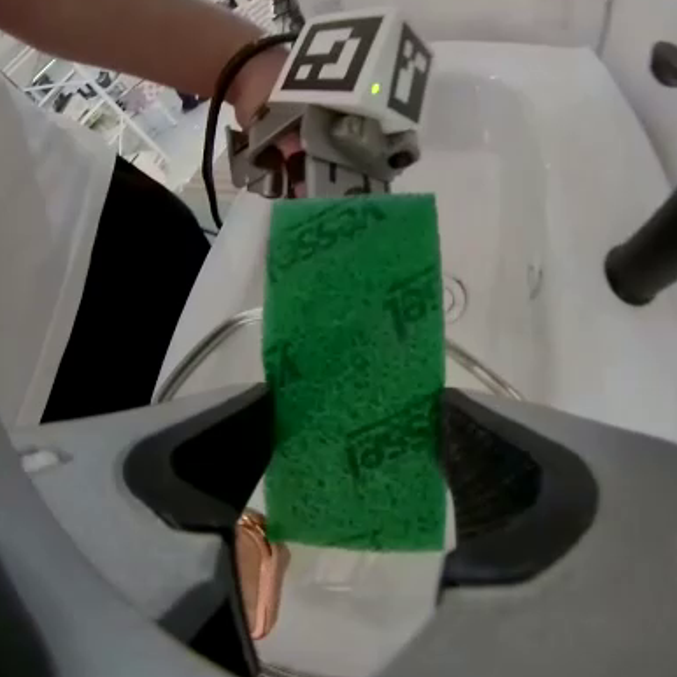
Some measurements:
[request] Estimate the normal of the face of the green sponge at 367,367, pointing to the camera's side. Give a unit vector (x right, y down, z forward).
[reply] (-0.17, 0.12, -0.98)
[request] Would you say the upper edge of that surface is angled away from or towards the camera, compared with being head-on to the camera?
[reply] towards
